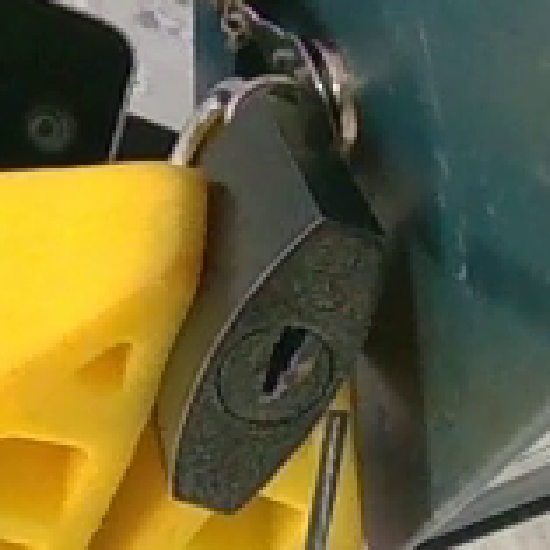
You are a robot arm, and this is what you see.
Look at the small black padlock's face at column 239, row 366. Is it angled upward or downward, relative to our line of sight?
downward
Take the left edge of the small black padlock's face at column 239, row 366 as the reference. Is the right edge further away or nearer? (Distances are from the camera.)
further away
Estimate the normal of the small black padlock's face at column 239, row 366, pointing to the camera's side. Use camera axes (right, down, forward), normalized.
[0.21, 0.51, -0.83]
